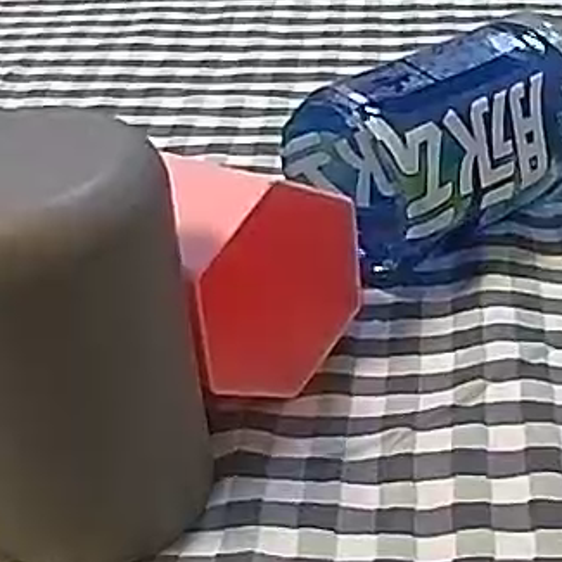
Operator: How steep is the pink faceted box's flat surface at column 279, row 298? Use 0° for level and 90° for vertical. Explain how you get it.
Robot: Normal (right, down, forward): (0.68, 0.27, -0.68)
Up: (-0.06, -0.82, -0.57)
Result: 83°
